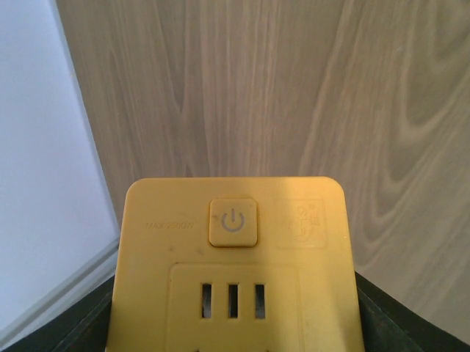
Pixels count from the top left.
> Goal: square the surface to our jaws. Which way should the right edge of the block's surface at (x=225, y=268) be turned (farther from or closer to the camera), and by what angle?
turn it farther from the camera by 1 deg
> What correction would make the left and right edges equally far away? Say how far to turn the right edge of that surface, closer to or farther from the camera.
turn it farther from the camera by 3 deg
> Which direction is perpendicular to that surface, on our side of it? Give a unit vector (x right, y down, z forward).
x=-0.02, y=-0.36, z=-0.93
